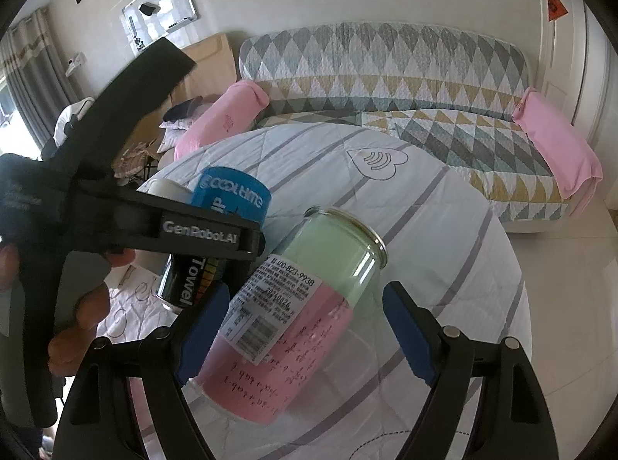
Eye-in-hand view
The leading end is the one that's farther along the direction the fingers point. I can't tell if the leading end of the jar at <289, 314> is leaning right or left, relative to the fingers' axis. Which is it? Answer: right
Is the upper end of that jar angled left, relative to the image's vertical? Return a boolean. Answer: false
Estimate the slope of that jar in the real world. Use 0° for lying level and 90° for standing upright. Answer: 0°
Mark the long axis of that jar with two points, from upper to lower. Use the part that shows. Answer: <352, 215> and <222, 408>
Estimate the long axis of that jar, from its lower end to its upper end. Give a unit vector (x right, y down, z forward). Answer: x=0.52, y=-0.74, z=0.42
